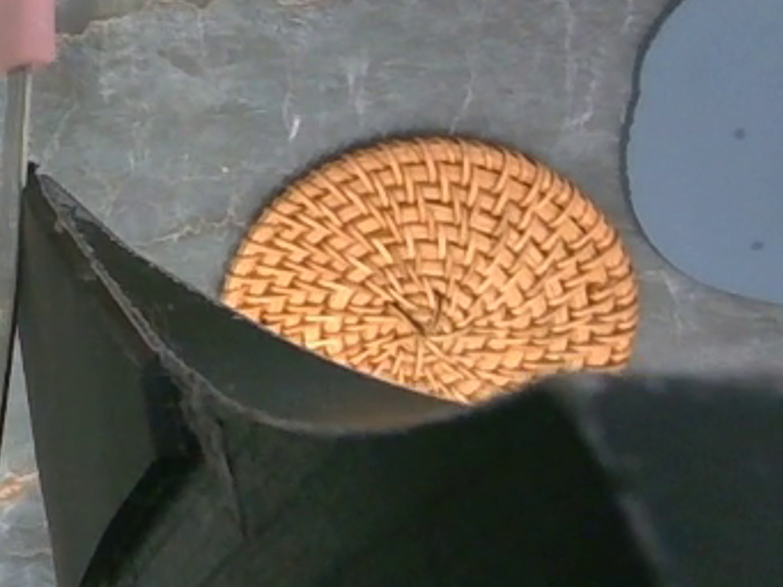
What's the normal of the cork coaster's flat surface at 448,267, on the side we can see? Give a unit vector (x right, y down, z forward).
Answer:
[0.30, 0.43, -0.85]
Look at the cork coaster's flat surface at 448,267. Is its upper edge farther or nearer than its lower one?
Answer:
Nearer.
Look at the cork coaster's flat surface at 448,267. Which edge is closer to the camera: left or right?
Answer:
The left edge.
